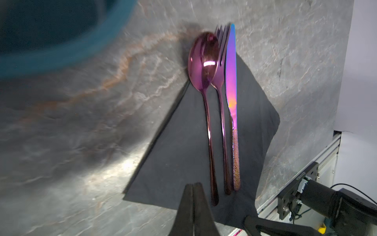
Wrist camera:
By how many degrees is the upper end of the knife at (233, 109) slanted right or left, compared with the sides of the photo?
3 degrees left
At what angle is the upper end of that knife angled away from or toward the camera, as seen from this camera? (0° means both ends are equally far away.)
18 degrees toward
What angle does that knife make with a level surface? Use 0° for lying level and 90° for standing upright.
1 degree
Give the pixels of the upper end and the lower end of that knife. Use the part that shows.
(228, 24) and (237, 191)
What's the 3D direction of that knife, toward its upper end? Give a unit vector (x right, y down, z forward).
(-0.14, -0.96, -0.26)
